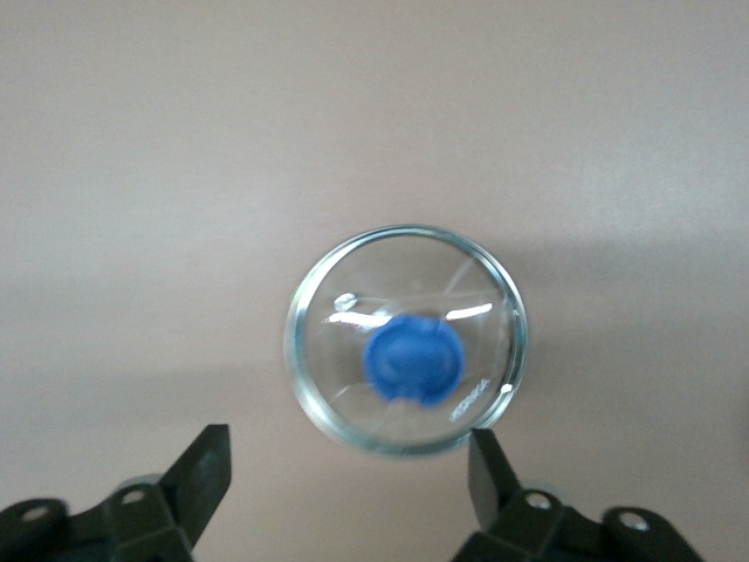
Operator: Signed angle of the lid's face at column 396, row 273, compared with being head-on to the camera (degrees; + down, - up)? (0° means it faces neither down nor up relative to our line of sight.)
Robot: 4
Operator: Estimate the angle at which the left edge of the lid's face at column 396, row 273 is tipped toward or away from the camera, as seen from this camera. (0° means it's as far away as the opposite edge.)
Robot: toward by 2 degrees
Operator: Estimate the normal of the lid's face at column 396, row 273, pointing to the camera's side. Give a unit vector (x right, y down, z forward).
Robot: x=-0.01, y=0.08, z=-1.00
